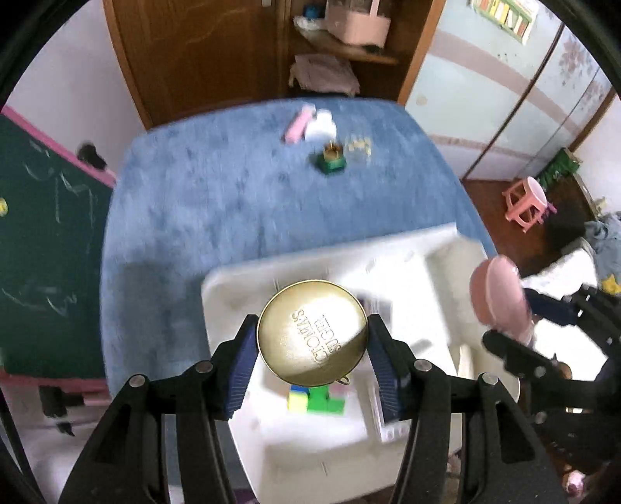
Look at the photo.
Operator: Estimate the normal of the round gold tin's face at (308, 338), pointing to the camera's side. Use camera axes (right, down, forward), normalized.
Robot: x=0.04, y=-0.05, z=-1.00
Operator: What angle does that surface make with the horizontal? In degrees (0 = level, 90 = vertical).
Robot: 21°
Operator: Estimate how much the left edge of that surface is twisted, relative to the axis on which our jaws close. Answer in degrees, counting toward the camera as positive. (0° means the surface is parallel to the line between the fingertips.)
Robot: 2
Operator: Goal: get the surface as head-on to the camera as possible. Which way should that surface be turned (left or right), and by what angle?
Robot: Turn it left by 2°
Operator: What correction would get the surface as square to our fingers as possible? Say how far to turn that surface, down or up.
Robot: Turn it down by 16°
